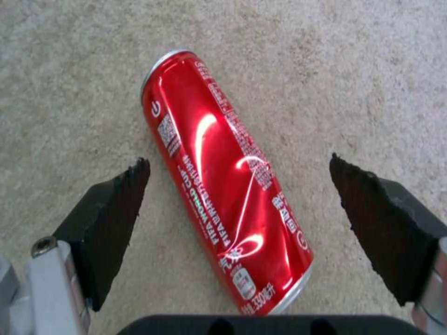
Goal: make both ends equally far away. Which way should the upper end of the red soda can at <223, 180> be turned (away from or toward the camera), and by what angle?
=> Turn it 11 degrees toward the camera.
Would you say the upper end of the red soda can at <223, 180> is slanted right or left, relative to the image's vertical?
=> Left.
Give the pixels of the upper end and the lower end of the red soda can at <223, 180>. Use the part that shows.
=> <158, 60> and <289, 303>
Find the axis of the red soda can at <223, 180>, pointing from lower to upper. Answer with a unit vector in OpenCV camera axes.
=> (-0.57, -0.80, 0.19)
